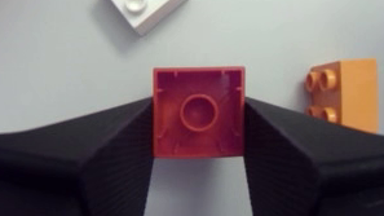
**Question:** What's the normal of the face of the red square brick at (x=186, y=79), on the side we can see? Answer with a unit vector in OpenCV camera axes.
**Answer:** x=0.01, y=0.08, z=-1.00

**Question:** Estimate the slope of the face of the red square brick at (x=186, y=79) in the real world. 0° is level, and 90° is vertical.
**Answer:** 1 degree

